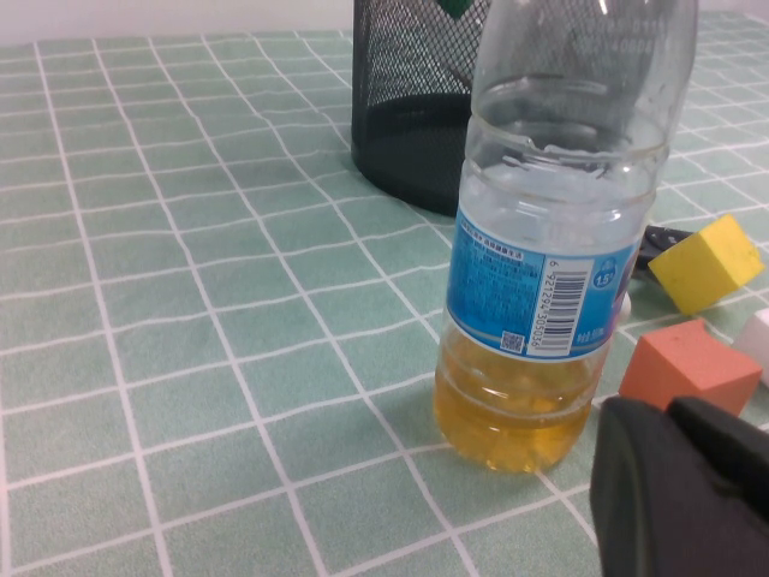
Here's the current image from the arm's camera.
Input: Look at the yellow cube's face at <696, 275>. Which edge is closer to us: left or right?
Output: right
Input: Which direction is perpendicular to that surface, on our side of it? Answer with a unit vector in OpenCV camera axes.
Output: [-0.81, 0.16, -0.56]
